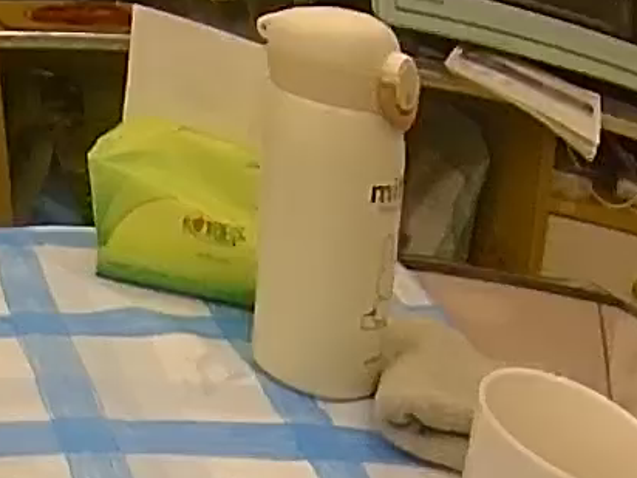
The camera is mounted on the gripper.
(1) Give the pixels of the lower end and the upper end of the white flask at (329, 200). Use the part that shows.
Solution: (315, 396) and (328, 5)
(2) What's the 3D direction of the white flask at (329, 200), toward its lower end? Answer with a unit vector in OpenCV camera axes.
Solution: [-0.13, 0.94, 0.33]
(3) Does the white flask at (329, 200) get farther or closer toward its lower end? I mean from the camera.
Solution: farther
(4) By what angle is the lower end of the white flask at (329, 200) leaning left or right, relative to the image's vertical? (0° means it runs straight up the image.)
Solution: 2 degrees left
